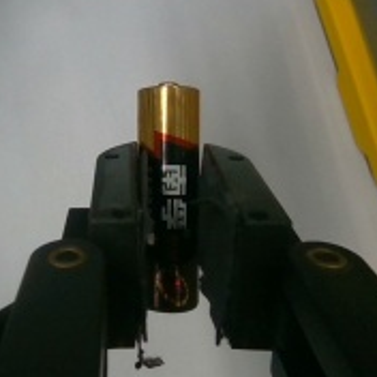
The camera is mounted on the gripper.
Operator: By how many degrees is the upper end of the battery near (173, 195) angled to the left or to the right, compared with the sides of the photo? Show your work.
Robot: Ends: upper (175, 82); lower (171, 312)
Result: 1° right
